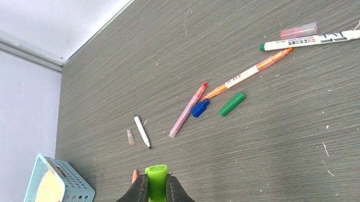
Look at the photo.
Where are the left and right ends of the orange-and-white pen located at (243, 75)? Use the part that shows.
(202, 99) and (292, 48)
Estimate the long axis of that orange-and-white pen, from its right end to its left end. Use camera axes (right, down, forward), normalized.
(-0.75, 0.45, 0.48)
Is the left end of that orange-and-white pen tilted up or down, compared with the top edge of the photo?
down
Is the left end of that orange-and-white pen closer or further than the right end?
further
